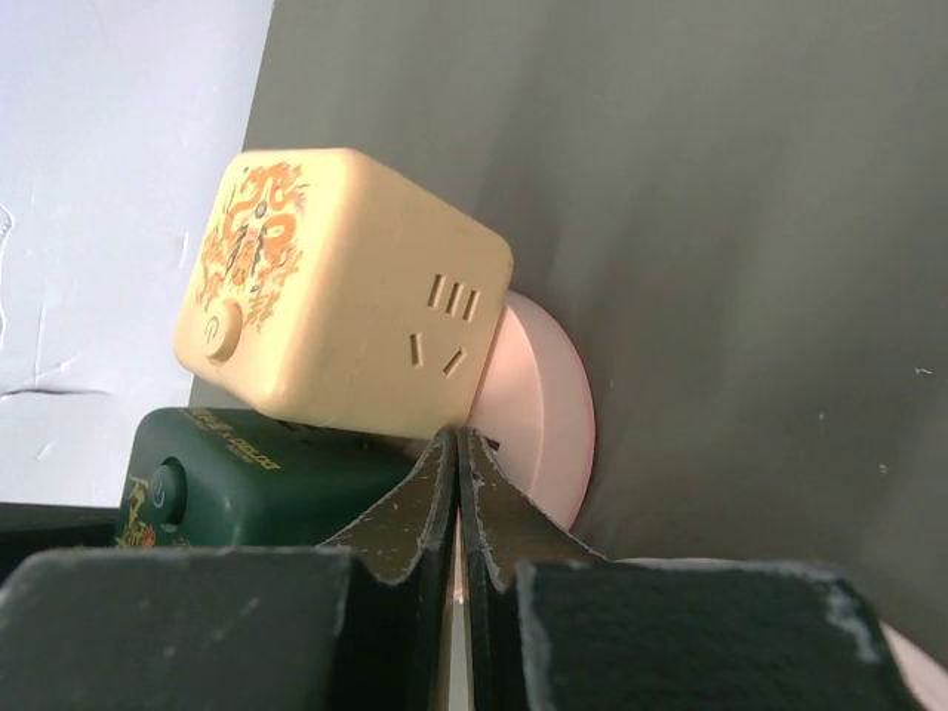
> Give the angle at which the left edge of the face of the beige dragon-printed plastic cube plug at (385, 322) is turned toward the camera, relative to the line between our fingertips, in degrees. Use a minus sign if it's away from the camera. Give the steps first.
Normal (right, down, forward): [0.68, 0.26, -0.69]
Line between the fingertips: [1.00, 0.01, 0.01]
Result: 42
